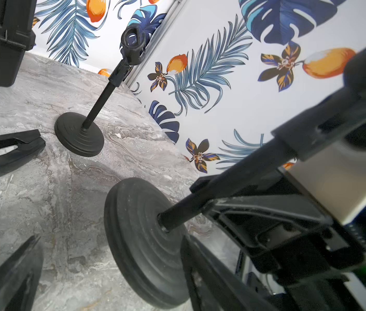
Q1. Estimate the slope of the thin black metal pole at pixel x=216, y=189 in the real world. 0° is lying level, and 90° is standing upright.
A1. 83 degrees

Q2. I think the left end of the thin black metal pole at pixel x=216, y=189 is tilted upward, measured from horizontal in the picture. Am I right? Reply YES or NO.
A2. NO

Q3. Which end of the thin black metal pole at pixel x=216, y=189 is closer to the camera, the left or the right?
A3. Right

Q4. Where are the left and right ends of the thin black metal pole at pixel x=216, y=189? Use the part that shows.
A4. x=160, y=225 and x=287, y=145

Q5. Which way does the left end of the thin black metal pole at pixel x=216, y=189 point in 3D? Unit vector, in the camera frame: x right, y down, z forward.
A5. x=-0.76, y=0.62, z=0.21

